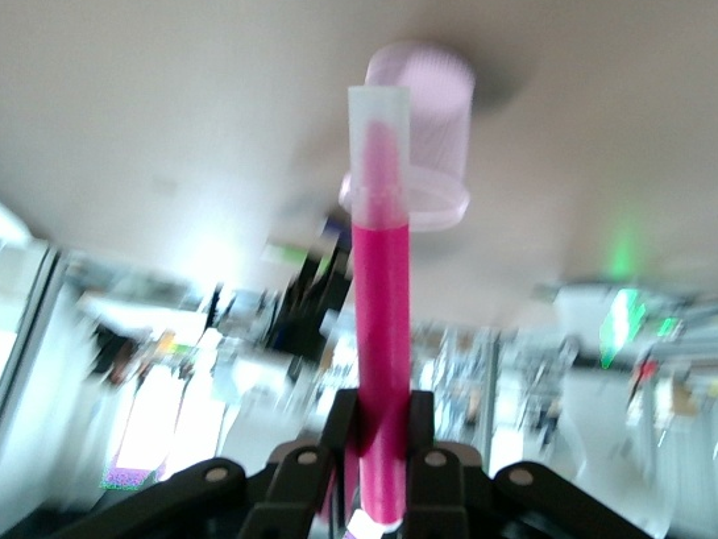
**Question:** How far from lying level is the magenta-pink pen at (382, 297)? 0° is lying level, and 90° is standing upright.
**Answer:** 60 deg

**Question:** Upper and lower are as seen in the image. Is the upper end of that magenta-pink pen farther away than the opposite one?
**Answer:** no

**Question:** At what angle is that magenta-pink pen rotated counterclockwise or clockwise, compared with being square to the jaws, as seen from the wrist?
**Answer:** 0 deg

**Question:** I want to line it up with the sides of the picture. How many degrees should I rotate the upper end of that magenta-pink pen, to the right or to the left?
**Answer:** turn it 1 deg to the right

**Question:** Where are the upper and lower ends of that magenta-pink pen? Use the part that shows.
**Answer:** (377, 86) and (387, 528)

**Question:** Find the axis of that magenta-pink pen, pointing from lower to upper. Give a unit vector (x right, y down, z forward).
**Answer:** x=-0.03, y=-0.97, z=-0.25

